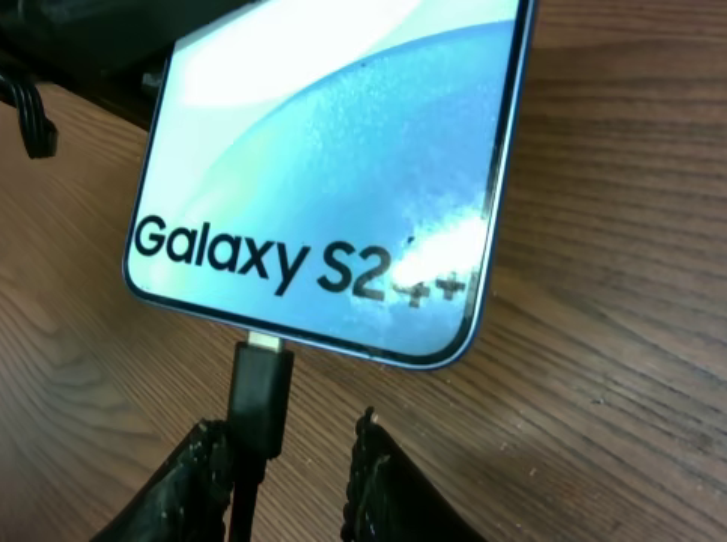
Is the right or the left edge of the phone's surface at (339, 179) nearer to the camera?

the right edge

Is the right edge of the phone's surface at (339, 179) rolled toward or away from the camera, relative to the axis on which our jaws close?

toward the camera

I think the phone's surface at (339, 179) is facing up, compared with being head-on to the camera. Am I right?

yes

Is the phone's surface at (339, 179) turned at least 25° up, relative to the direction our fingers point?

yes

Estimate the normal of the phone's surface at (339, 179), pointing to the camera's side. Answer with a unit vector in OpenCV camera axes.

(-0.30, -0.14, -0.94)

